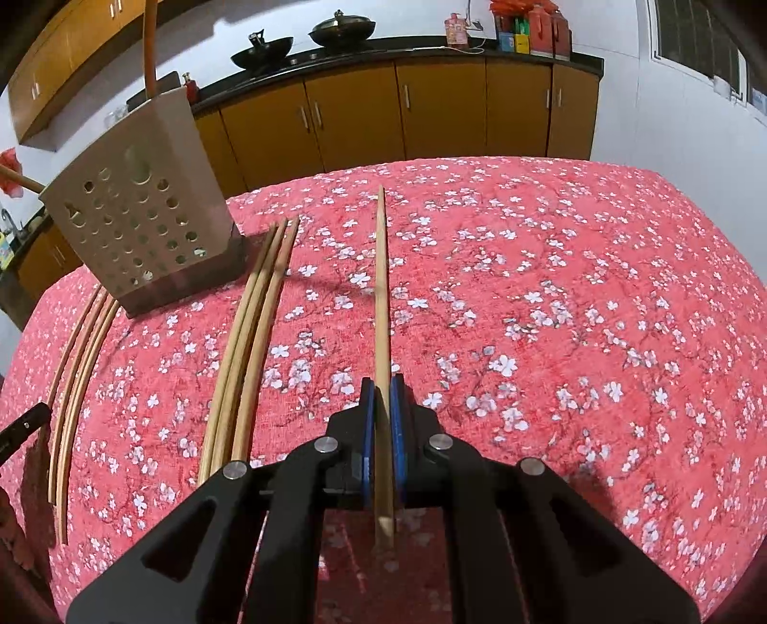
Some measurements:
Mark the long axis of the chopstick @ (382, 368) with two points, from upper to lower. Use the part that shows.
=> (381, 186) and (385, 548)
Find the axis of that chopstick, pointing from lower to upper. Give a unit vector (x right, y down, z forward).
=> x=-0.01, y=-0.74, z=0.67
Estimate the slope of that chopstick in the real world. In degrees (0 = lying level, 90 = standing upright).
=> 2°
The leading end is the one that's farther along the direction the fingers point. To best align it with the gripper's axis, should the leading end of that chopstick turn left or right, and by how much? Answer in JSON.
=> {"turn": "right", "degrees": 1}
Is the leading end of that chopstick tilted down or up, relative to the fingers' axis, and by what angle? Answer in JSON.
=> {"direction": "up", "degrees": 33}
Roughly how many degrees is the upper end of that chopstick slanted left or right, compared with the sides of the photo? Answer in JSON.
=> {"direction": "left", "degrees": 1}
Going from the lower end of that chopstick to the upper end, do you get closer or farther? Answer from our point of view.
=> farther
